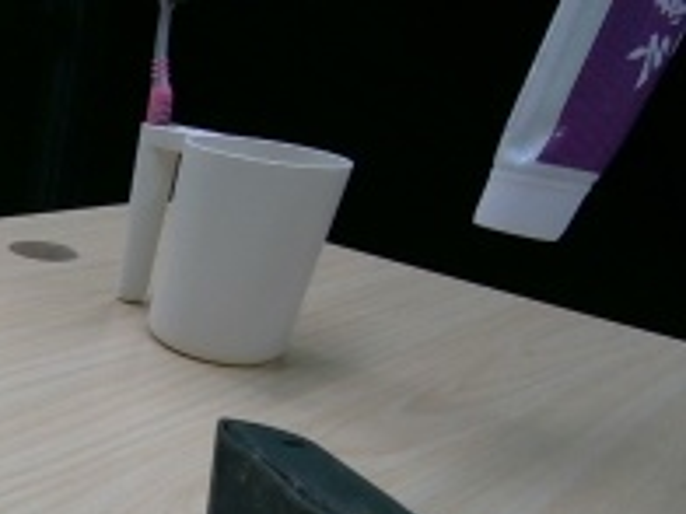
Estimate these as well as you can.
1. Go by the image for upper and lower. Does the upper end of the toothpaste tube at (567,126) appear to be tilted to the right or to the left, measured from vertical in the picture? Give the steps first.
Ends: upper (627,0); lower (517,234)
Result: To the right.
